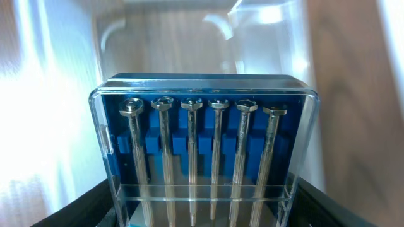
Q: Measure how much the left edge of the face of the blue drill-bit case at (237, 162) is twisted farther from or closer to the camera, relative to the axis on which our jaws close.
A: 1° farther.
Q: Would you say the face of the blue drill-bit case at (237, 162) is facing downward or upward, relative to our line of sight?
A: Down.
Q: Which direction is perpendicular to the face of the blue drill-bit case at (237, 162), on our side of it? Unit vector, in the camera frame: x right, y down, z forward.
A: x=-0.01, y=0.37, z=-0.93
